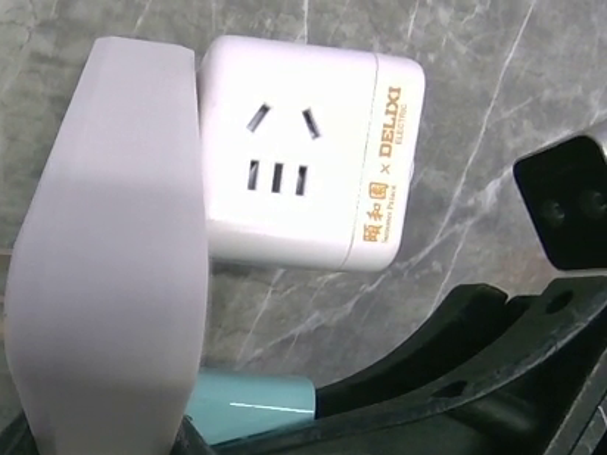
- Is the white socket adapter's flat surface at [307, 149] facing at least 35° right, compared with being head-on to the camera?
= no
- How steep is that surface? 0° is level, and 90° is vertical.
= 27°
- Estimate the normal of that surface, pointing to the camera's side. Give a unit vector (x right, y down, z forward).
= x=0.33, y=-0.07, z=-0.94
